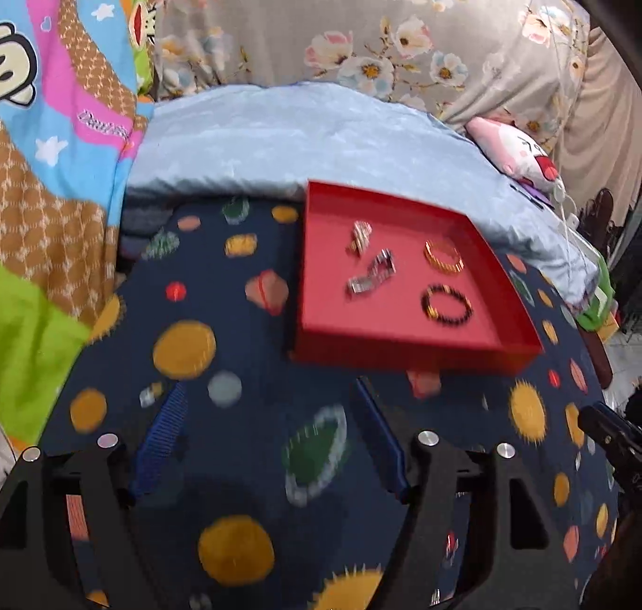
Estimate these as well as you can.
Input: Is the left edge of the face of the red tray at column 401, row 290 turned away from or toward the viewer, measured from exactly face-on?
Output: toward
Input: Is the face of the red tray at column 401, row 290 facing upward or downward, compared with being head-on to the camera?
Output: up
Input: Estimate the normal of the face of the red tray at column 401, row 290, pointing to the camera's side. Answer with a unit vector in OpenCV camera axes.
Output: (0.18, -0.65, -0.74)
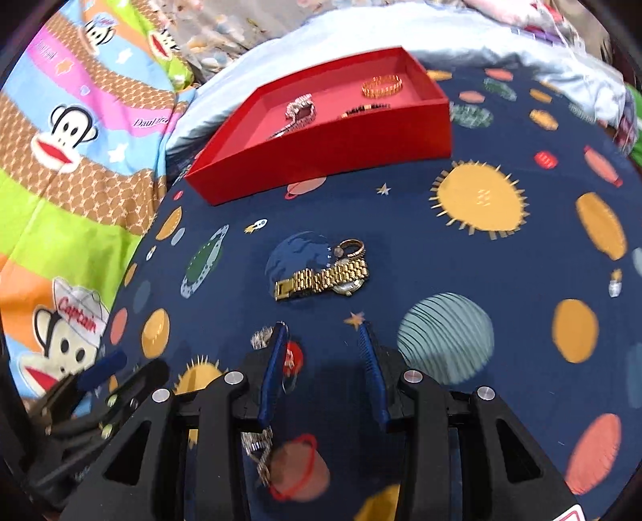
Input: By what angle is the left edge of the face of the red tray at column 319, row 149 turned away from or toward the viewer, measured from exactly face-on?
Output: 8° away
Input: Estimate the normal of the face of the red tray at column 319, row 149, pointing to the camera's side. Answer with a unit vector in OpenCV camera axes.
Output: (-0.11, 0.87, -0.47)
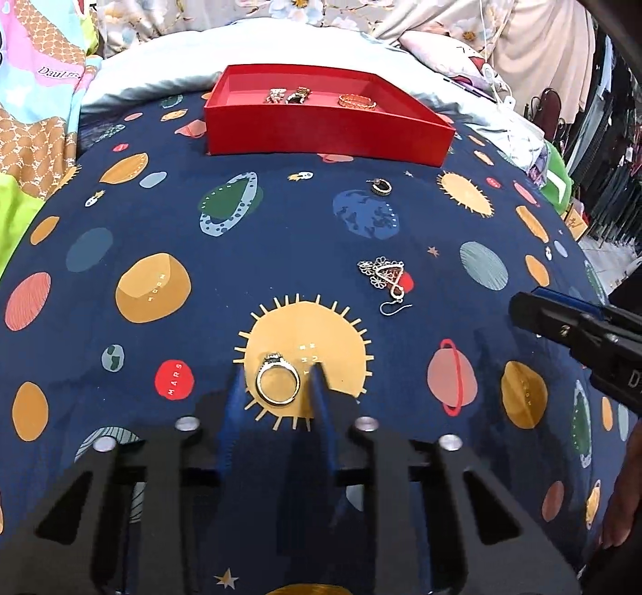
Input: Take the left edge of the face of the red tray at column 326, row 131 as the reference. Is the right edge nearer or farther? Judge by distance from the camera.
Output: farther
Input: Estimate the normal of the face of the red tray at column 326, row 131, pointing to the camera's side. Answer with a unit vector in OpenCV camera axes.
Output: (0.15, 0.85, -0.50)
